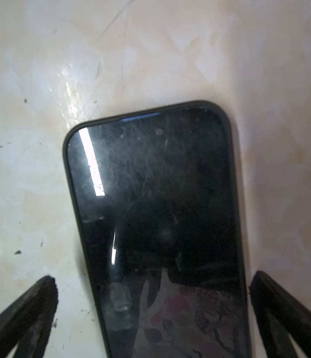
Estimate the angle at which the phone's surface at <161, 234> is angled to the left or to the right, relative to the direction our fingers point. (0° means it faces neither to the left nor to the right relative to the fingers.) to the left by 5 degrees
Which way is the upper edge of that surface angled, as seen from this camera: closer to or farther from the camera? closer to the camera
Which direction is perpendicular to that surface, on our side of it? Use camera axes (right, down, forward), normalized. x=-0.06, y=0.24, z=-0.97
